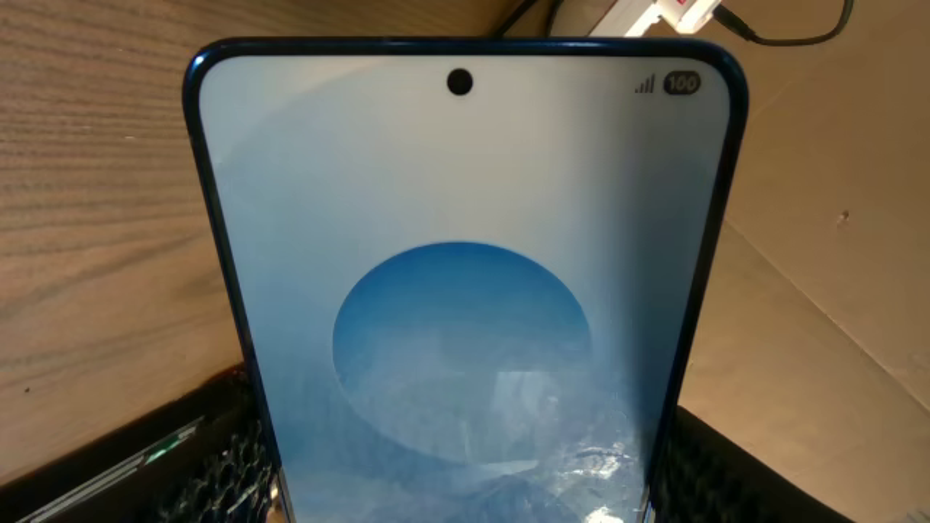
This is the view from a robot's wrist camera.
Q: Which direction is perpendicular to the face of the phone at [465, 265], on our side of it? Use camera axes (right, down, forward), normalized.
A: x=-0.02, y=0.39, z=-0.92
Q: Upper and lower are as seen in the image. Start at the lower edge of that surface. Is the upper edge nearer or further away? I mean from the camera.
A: Nearer
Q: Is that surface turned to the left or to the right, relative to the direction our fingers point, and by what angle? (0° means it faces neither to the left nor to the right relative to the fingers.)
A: 1 deg to the left
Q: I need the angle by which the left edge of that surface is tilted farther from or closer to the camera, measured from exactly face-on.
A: 1 deg farther from the camera
